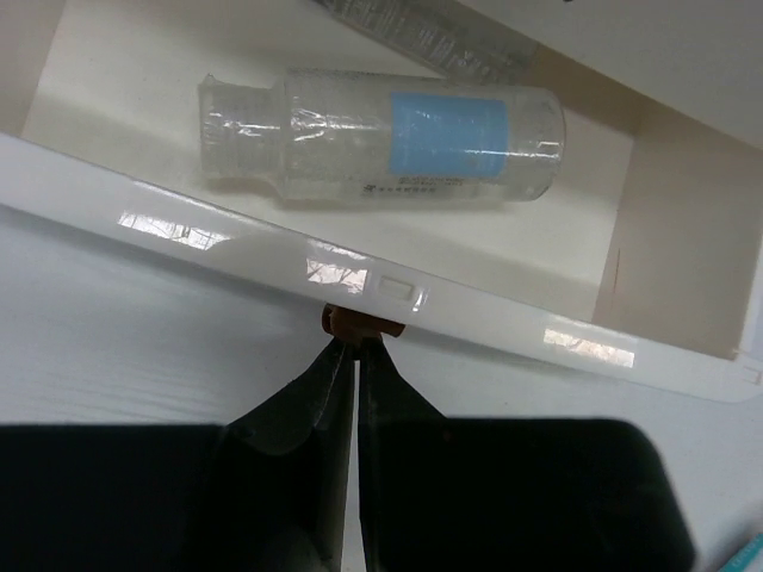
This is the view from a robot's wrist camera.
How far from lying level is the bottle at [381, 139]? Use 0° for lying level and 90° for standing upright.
5°
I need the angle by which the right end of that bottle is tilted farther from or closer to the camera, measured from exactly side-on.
13° farther
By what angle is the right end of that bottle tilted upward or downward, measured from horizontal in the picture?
2° down
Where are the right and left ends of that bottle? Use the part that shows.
[563, 146] and [200, 134]
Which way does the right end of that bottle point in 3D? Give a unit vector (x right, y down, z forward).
[0.98, -0.03, 0.20]
